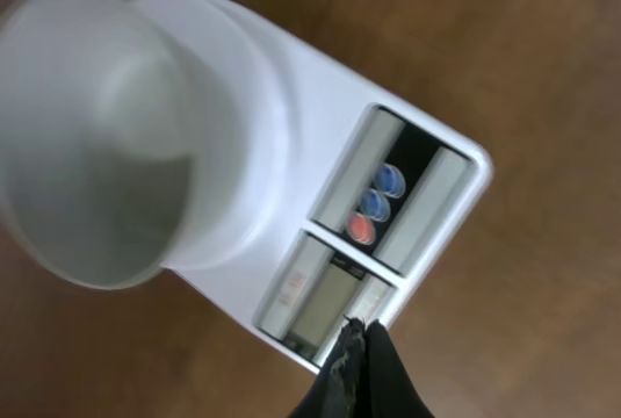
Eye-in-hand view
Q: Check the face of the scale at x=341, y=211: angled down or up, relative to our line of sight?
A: Down.
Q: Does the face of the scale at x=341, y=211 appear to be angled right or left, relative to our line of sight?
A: Left.
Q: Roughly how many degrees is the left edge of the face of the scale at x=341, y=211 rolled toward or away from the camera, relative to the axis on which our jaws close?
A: 13° away.
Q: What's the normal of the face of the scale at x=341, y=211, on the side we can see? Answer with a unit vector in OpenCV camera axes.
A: x=-0.37, y=0.19, z=-0.91
